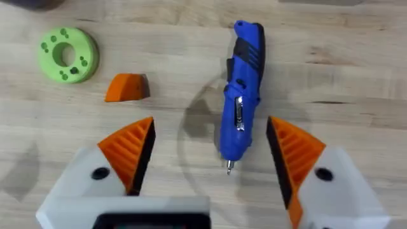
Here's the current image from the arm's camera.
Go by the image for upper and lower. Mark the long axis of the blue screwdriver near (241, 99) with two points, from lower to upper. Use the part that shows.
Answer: (230, 174) and (252, 21)
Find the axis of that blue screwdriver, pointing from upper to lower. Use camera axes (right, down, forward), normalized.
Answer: [-0.14, 0.99, 0.05]
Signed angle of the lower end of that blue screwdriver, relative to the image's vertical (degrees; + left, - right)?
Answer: 8
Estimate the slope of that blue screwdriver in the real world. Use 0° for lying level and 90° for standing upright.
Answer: 3 degrees.
